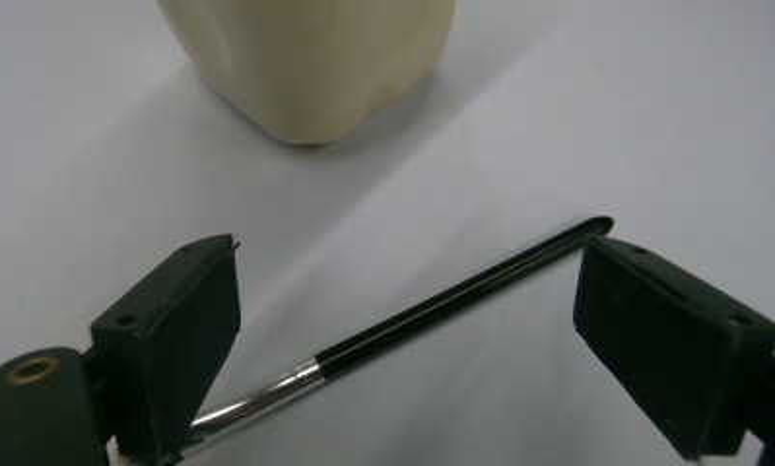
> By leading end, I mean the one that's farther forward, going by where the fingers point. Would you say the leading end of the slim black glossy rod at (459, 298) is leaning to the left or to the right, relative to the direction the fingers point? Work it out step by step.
Ends: right (611, 217); left (321, 370)
Axis, left to right (right, down, forward): [0.87, -0.41, 0.26]
Fingers: [-0.05, -0.32, 0.95]
Result: right
